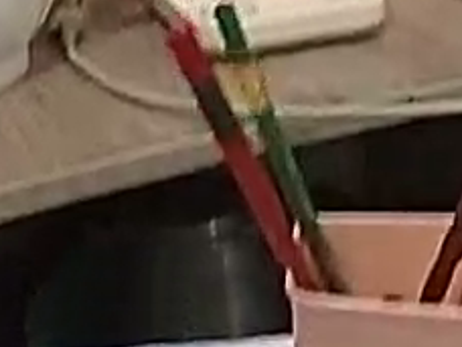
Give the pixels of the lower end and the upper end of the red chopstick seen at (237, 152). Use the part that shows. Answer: (309, 294) and (168, 9)
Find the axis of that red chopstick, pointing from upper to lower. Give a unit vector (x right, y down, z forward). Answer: x=0.41, y=0.78, z=0.47
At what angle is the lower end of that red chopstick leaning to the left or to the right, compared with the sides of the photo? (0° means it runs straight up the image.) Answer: 26° to the right
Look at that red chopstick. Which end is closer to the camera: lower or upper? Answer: the upper end
